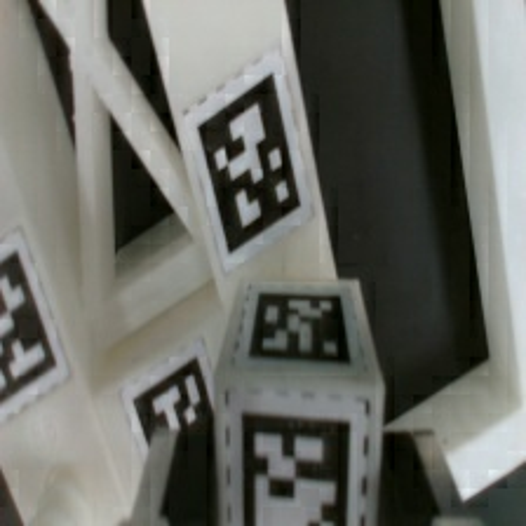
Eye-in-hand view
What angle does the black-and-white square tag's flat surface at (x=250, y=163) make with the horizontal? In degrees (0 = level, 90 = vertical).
6 degrees
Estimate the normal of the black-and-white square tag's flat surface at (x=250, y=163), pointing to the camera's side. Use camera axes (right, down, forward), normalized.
x=-0.03, y=0.26, z=-0.97
